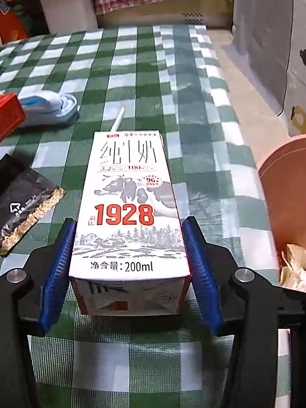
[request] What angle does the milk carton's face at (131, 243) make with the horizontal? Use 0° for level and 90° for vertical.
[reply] 13°.
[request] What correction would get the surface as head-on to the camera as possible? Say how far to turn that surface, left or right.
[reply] 0°.
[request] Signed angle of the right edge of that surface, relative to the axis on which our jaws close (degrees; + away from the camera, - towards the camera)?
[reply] 0
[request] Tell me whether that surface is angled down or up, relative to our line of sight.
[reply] Up.
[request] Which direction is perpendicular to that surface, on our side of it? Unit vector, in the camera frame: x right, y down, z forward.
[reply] (0.05, -0.70, -0.71)
